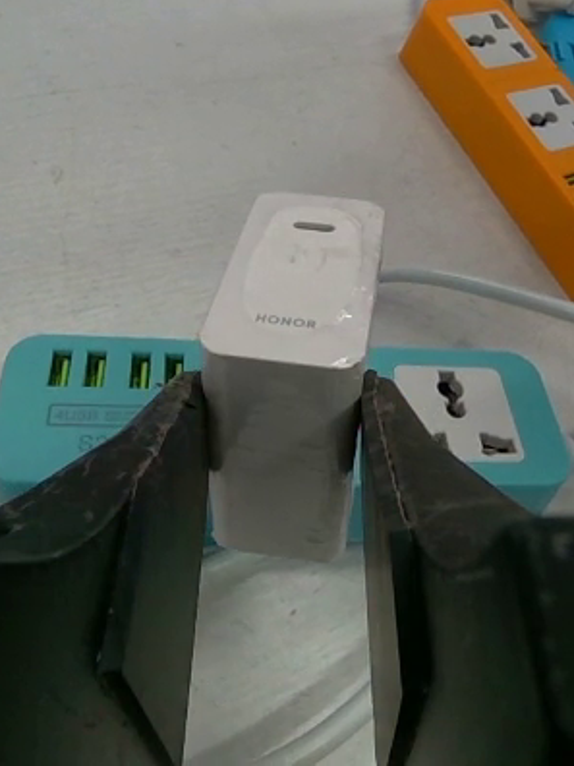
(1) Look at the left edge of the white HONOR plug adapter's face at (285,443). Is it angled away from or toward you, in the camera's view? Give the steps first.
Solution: Normal (right, down, forward): x=-0.14, y=0.71, z=-0.69
Result: away
